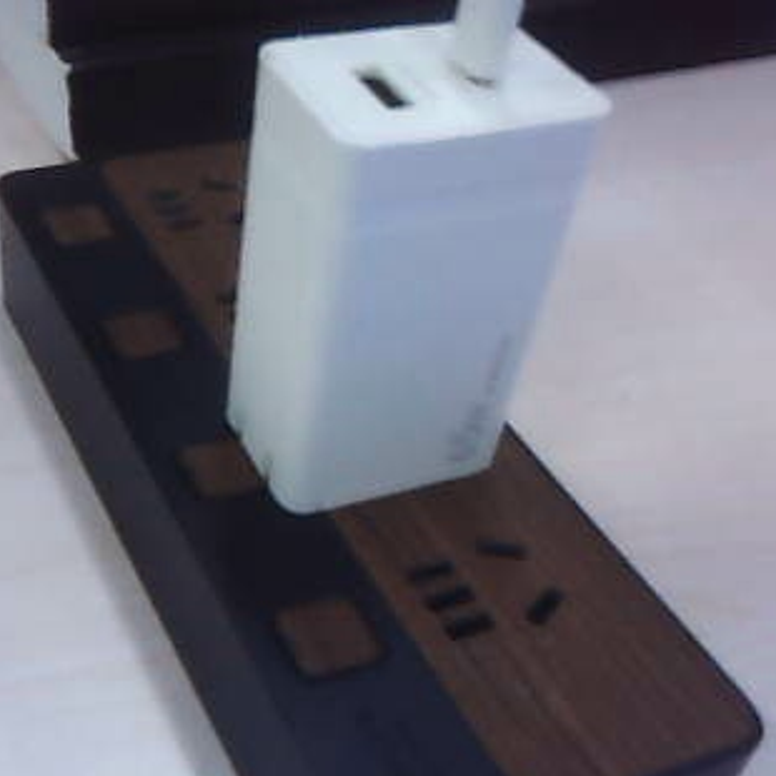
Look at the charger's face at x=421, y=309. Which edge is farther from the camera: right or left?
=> the right edge
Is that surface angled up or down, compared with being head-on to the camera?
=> down
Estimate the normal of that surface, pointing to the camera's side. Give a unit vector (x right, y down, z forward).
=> x=0.40, y=0.61, z=-0.69
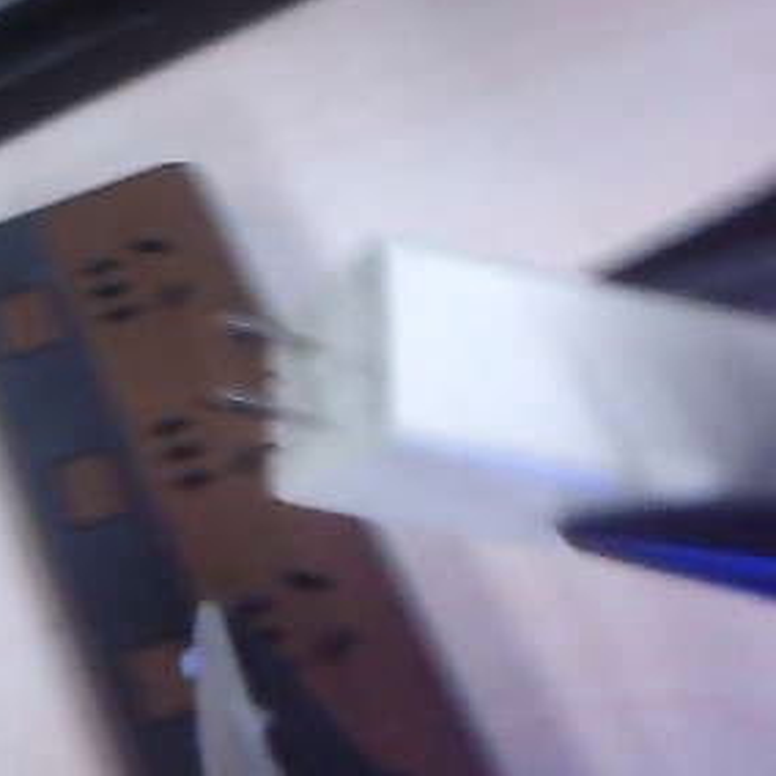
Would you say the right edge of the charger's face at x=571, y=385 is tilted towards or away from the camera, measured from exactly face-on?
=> away from the camera
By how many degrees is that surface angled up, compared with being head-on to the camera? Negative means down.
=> 20
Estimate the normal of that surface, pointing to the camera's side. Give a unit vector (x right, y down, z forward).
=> x=0.38, y=-0.29, z=-0.88
